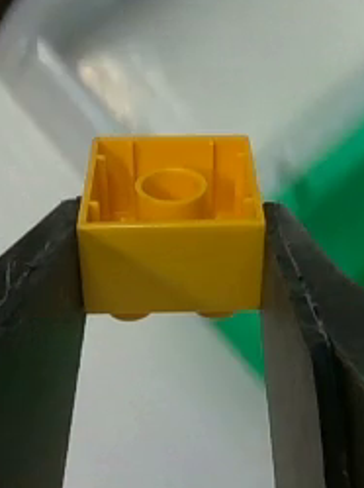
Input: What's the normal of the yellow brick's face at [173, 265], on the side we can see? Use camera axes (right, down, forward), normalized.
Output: x=0.01, y=0.61, z=-0.79
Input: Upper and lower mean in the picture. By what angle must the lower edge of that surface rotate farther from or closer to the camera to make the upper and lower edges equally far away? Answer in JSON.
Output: {"turn": "closer", "degrees": 39}
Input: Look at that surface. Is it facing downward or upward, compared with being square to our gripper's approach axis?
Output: up
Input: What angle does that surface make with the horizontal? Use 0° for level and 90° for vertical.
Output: 36°
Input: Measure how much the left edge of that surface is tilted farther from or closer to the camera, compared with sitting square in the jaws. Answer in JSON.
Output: {"direction": "closer", "degrees": 3}
